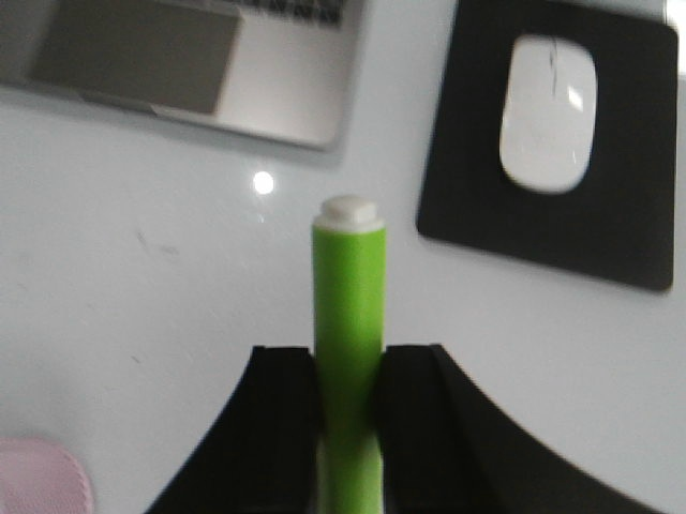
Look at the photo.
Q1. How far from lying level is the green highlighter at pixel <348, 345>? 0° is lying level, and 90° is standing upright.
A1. 38 deg.

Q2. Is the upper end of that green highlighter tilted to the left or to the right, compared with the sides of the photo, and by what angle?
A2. 0 deg.

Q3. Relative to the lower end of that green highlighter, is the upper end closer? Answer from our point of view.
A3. Yes.

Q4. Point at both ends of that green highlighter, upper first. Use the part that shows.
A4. <348, 196> and <348, 513>

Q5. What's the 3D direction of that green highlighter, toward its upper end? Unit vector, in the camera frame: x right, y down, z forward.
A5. (0.00, -0.94, -0.34)

